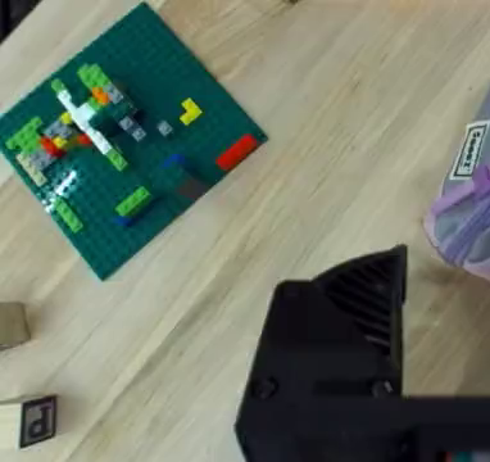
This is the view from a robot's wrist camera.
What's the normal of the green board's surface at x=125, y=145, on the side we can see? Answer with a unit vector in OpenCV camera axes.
[-0.36, -0.19, -0.91]
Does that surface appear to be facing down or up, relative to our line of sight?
Up
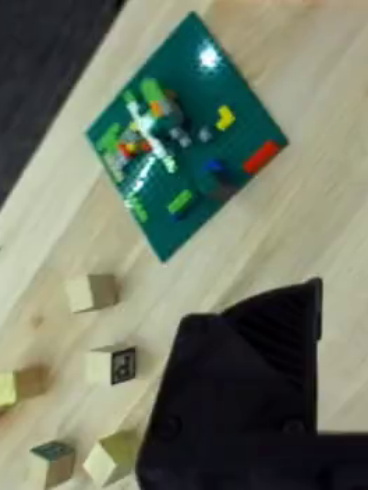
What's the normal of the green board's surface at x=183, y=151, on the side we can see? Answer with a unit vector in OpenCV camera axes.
[-0.62, -0.05, -0.79]
